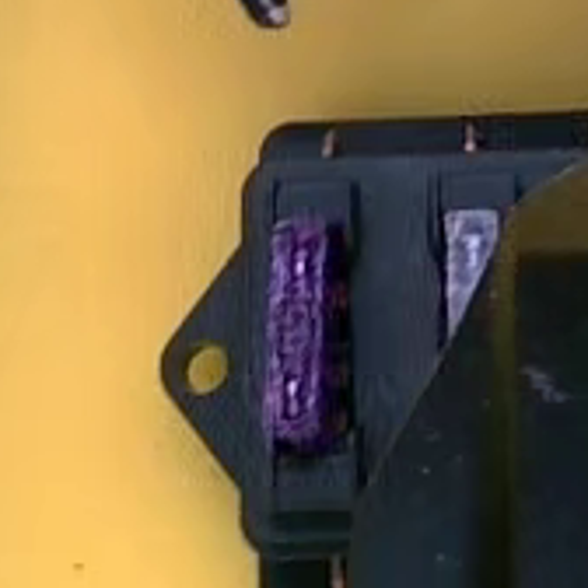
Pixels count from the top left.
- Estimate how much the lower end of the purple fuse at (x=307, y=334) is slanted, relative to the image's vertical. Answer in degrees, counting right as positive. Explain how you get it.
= Ends: lower (x=306, y=453); upper (x=308, y=218)
Result: -1
